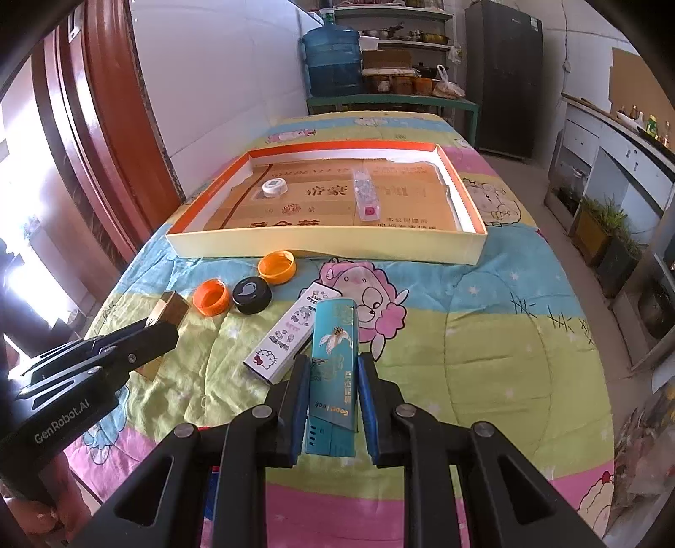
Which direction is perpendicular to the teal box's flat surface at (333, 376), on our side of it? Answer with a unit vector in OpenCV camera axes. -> (-0.09, -0.67, -0.74)
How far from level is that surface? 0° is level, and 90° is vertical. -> 2°.
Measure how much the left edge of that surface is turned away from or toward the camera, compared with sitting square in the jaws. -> Away from the camera by 6°.
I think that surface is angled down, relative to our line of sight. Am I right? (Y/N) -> N
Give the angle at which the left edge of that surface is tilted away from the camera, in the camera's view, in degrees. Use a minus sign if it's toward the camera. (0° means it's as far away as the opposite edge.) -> 7
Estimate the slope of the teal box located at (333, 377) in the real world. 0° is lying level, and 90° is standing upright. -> 2°.
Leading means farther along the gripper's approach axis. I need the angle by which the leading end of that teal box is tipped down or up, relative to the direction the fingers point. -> Up by 38°.
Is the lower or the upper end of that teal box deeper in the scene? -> The upper end.
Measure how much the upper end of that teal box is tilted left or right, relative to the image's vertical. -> Right by 2°.
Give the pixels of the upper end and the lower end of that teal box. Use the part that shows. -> (336, 297) and (330, 456)
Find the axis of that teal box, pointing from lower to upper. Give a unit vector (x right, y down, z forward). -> (0.03, -0.74, 0.67)
